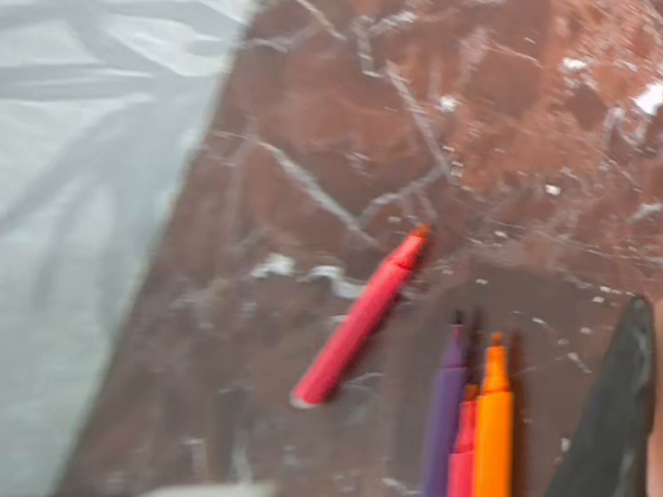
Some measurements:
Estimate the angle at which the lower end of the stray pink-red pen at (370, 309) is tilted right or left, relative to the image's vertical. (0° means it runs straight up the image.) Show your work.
Ends: lower (301, 408); upper (427, 225)
Result: Left by 34 deg.

